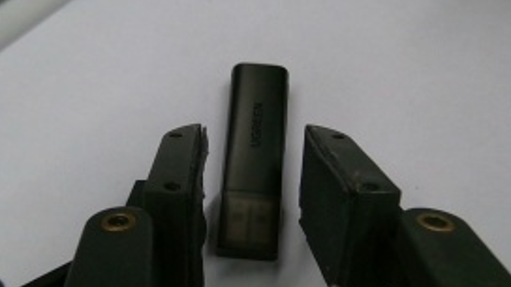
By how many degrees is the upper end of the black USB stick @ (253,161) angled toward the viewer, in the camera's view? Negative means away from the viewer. -30
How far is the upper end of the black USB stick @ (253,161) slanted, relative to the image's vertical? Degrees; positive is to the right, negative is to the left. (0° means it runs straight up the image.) 5
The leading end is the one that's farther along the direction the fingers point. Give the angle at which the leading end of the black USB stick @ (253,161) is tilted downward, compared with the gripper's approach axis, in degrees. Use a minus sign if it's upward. -45
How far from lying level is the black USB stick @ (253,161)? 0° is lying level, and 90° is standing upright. 3°.
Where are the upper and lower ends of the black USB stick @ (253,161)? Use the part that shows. (261,65) and (245,257)
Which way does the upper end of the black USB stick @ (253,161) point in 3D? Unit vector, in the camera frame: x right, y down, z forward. [0.07, -0.86, 0.51]
